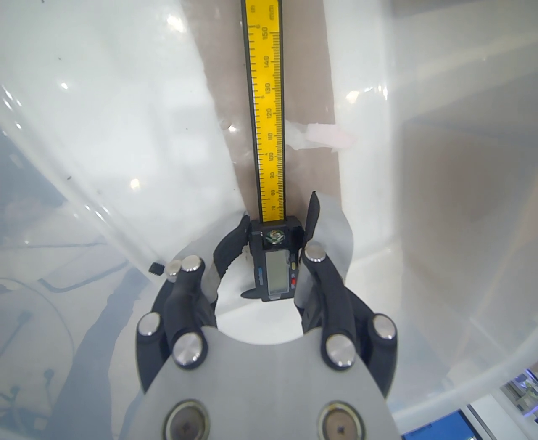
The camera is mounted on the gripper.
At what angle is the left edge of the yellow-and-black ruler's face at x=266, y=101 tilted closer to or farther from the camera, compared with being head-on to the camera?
8 degrees closer

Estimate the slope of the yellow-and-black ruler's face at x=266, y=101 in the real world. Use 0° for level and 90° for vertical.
2 degrees

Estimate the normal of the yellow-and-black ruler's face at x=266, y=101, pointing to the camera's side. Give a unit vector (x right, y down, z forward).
[0.14, 0.52, -0.84]

